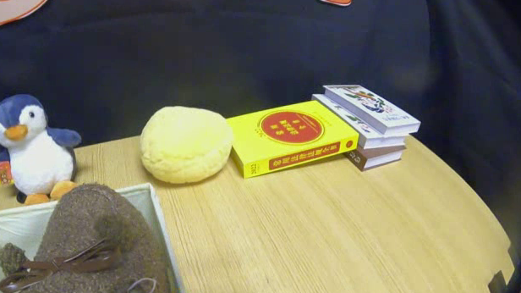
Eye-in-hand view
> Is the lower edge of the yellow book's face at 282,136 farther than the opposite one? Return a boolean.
false
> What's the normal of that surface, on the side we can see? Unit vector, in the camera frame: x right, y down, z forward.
[-0.01, -0.78, -0.62]
